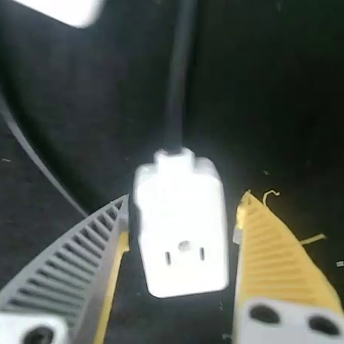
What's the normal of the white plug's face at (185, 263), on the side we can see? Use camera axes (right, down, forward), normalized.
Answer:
(0.05, 0.41, -0.91)
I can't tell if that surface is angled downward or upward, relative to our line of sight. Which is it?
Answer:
Down.
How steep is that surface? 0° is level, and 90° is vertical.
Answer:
6 degrees.
